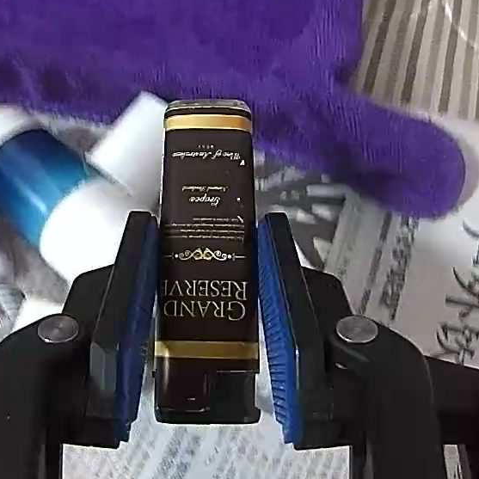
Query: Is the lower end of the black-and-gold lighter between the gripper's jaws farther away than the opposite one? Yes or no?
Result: No
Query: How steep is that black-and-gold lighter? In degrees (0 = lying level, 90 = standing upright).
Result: 2 degrees
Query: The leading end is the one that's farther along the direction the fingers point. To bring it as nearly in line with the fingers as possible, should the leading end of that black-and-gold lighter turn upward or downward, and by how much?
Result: Turn it down by 42 degrees
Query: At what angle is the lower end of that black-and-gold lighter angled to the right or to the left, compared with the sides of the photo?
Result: Right by 1 degree
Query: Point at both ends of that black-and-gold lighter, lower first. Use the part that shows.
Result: (210, 425) and (205, 100)
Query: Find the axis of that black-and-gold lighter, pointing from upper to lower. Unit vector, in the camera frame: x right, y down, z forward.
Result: x=0.04, y=0.95, z=-0.30
